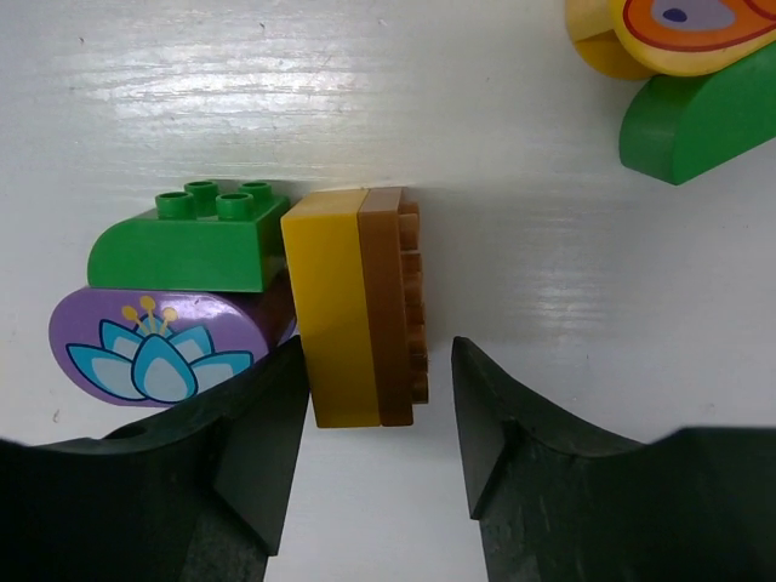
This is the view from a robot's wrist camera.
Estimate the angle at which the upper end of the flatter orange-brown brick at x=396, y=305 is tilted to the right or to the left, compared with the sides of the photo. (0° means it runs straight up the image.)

5° left.

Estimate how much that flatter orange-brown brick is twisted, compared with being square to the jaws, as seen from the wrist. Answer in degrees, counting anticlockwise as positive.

5

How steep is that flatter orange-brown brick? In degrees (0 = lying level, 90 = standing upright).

2°.

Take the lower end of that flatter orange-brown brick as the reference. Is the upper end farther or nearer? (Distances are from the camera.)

Nearer.

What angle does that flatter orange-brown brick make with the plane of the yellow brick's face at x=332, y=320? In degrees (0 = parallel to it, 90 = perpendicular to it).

1°.

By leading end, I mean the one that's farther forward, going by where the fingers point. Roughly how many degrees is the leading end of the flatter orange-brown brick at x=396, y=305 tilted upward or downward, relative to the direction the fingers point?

60° up.

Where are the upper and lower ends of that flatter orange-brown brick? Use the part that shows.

x=386, y=188 and x=405, y=425

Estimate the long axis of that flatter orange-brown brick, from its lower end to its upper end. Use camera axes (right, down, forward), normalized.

x=-0.08, y=-0.93, z=-0.35

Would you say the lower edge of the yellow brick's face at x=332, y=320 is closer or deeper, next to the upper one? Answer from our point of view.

Deeper.

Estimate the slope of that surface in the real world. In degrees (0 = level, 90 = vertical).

2°.

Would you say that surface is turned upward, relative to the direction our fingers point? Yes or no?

Yes.

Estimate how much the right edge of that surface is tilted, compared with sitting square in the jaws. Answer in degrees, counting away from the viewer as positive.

-3

